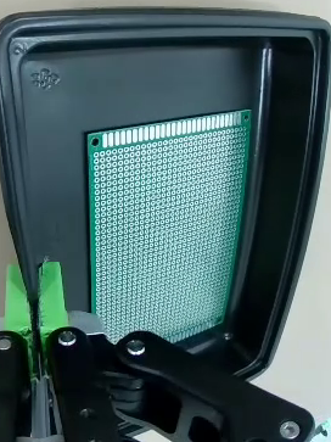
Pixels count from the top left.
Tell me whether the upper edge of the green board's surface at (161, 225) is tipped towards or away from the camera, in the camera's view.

towards the camera

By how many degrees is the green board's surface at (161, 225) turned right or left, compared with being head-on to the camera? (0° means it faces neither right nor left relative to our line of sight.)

right by 34°

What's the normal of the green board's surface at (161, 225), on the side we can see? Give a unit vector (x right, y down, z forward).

[0.51, 0.42, -0.75]

